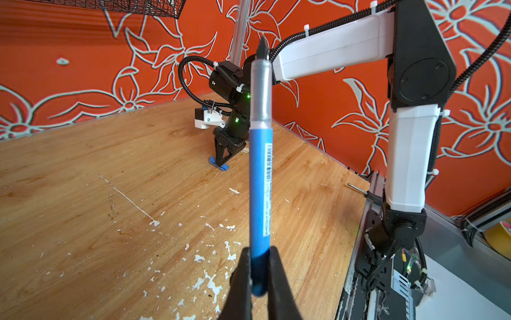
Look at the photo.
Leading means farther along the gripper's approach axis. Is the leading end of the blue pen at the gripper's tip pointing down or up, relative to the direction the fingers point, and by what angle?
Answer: 68 degrees up
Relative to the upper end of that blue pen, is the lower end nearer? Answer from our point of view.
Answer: No
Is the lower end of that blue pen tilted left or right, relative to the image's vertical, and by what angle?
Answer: 1 degree left
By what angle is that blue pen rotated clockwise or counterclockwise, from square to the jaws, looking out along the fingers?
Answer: 1 degree clockwise
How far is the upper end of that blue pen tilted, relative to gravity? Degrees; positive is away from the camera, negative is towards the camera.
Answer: 32
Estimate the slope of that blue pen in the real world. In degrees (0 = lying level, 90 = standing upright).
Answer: 53 degrees
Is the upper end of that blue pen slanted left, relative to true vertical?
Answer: Yes
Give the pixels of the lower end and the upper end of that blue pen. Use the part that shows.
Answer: [259, 296] and [263, 36]
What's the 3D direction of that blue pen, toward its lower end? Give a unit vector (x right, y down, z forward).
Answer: x=-0.01, y=0.99, z=0.12
